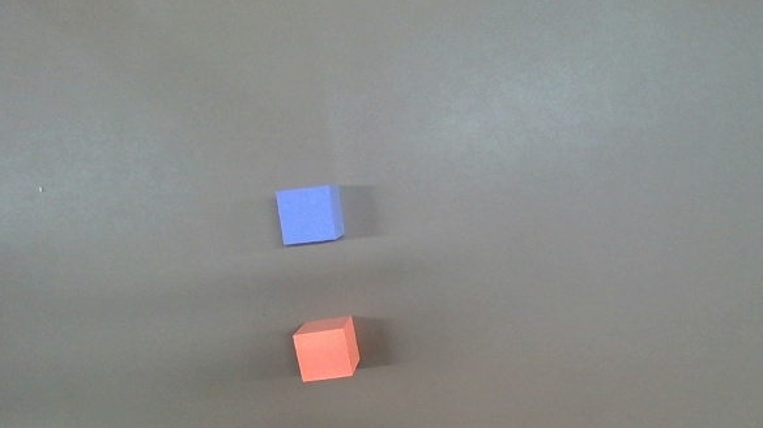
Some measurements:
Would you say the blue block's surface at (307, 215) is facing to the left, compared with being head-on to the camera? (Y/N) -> Y
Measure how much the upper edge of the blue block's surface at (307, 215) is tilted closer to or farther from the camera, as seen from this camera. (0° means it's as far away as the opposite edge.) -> Closer to the camera by 2°.
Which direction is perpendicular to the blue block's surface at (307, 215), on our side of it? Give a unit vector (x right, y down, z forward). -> (-0.14, 0.03, -0.99)
